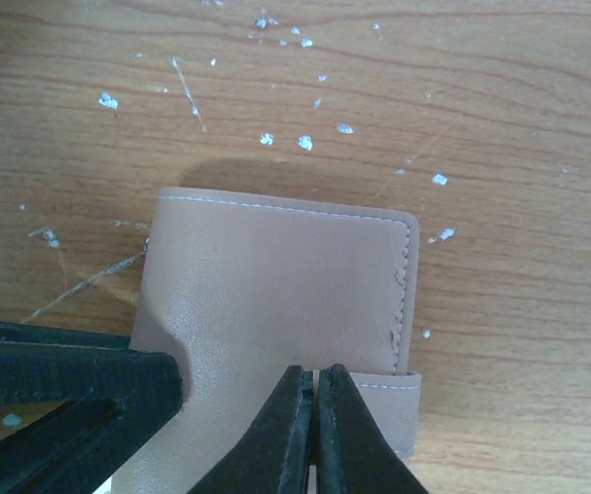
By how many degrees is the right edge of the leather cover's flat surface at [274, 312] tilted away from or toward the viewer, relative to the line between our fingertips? Away by 5°
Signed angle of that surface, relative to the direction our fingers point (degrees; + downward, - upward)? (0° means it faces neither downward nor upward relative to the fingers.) -30
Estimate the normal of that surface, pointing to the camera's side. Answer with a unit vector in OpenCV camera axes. [0.02, -0.04, -1.00]
